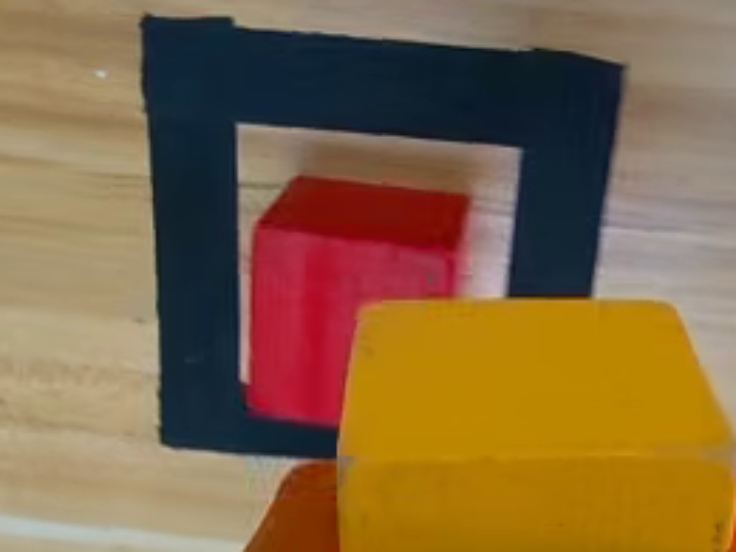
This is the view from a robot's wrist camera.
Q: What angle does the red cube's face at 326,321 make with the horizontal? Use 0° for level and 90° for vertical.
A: 3°
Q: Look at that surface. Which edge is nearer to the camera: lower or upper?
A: upper
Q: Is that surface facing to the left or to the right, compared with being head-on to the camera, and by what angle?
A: left by 14°
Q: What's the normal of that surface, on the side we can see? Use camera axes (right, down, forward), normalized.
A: (-0.19, 0.36, -0.91)
